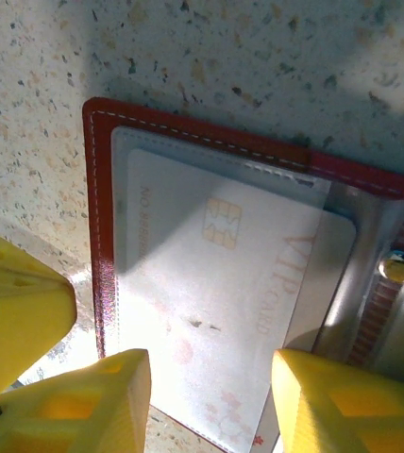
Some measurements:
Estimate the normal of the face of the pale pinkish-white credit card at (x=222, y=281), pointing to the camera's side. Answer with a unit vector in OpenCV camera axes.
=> [-0.54, 0.36, -0.76]
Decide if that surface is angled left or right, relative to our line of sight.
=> Left
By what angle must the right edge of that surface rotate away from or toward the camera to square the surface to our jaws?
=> Turn it away from the camera by 32 degrees
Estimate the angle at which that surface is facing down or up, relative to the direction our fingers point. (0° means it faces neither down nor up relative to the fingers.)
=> Up by 1 degree
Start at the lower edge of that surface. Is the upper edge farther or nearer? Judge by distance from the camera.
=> Nearer
